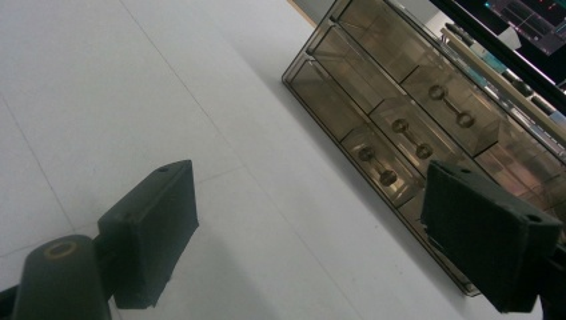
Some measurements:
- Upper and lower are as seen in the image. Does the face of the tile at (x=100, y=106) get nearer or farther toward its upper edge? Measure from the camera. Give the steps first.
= Normal (right, down, forward): (0.53, -0.60, -0.60)
Result: Farther.
